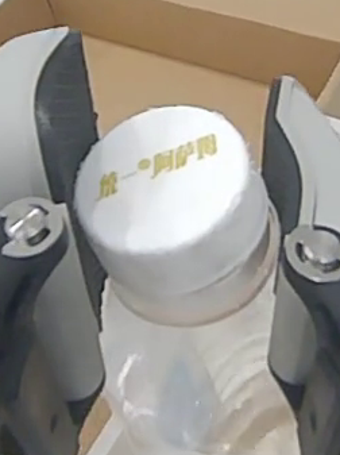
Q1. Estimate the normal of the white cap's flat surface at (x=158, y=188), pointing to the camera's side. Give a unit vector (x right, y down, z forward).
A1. [-0.27, -0.54, -0.80]

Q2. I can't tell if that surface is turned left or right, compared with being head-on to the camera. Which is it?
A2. Left.

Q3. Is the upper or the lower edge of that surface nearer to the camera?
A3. The lower edge.

